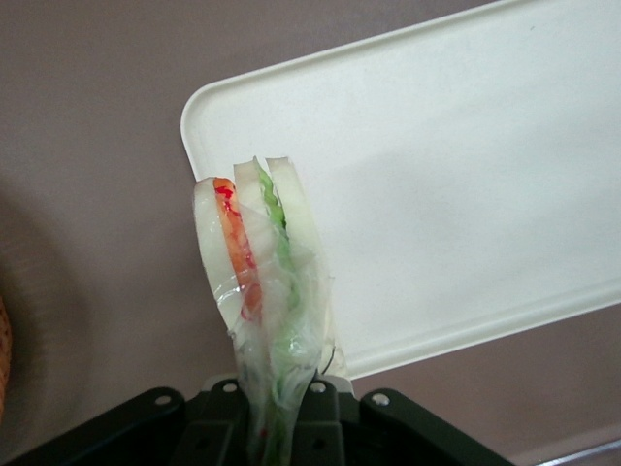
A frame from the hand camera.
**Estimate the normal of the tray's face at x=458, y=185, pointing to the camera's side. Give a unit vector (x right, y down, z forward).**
[0.05, 0.18, -0.98]

